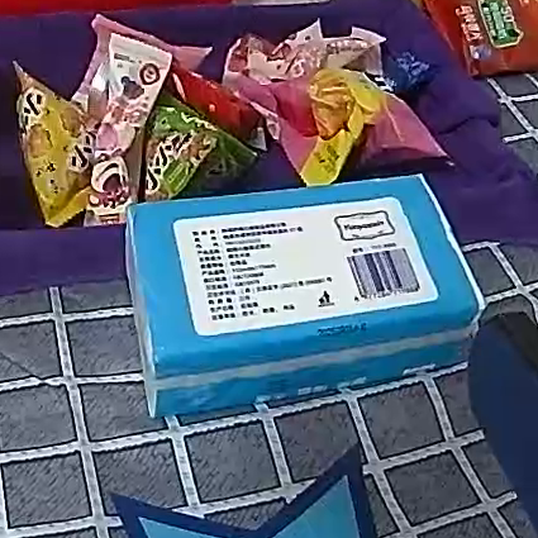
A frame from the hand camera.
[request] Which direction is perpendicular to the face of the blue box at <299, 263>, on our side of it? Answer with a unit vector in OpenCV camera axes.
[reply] [0.14, -0.58, -0.81]
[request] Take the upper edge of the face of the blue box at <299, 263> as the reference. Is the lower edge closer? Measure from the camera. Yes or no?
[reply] yes
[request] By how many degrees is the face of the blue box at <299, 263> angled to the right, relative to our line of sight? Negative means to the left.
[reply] 12
